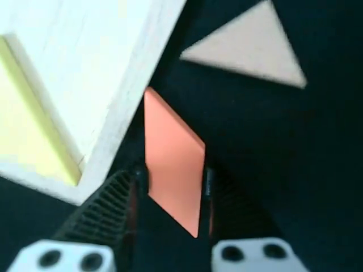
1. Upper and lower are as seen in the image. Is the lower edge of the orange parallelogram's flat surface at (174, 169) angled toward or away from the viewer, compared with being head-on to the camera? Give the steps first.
Normal (right, down, forward): x=-0.12, y=0.46, z=-0.88
Result: Away.
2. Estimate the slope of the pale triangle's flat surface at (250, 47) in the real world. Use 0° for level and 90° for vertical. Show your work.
Normal (right, down, forward): x=0.01, y=0.41, z=-0.91
Up: x=0.01, y=0.42, z=-0.91
Result: 1 degree.
